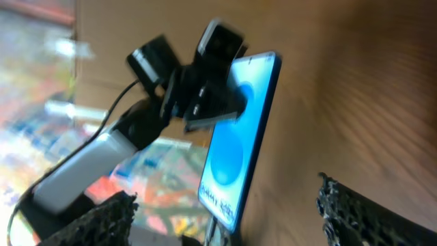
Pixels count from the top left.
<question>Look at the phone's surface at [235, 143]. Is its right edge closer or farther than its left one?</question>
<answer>Closer.</answer>
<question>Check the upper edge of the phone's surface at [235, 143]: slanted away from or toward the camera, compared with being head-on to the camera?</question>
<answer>Away from the camera.</answer>
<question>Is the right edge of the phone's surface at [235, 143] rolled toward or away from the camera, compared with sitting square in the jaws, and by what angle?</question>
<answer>Toward the camera by 57 degrees.</answer>
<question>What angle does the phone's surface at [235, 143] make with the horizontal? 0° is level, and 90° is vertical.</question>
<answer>17 degrees.</answer>
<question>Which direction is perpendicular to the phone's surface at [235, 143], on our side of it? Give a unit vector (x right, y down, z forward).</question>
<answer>[-0.84, -0.20, -0.51]</answer>
